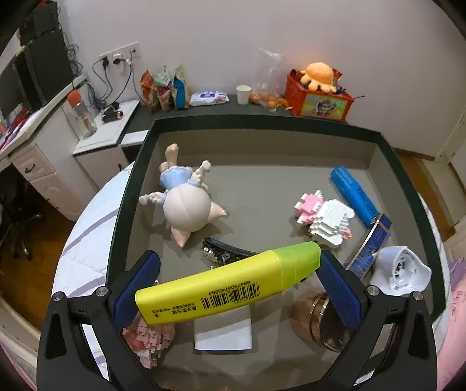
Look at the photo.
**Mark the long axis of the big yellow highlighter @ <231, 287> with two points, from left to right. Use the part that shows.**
<137, 309> and <321, 251>

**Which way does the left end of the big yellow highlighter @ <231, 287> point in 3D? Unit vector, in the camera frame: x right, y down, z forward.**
[-0.95, 0.23, -0.22]

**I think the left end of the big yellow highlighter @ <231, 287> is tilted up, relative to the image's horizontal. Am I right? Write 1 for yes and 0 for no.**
0

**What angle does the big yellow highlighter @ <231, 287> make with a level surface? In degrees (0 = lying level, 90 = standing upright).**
3°

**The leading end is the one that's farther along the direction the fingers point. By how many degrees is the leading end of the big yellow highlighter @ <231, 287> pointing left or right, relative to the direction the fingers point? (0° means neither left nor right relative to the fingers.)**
right by 73°

